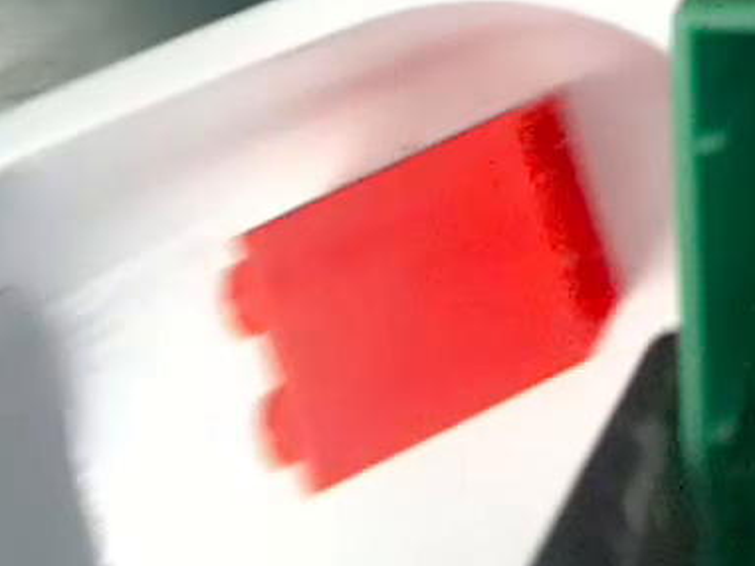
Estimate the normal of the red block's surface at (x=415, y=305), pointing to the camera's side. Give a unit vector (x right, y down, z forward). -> (-0.26, 0.25, -0.93)
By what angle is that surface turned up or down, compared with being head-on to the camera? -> down by 16 degrees
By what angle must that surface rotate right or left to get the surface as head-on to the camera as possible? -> turn it right by 14 degrees
